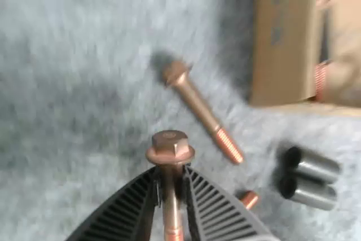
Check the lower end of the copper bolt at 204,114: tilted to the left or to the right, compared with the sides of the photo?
right

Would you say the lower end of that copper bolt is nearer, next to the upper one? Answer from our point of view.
no

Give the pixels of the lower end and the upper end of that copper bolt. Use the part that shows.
240,162 and 168,65

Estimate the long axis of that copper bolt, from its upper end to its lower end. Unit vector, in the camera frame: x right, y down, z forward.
(0.60, 0.77, 0.19)

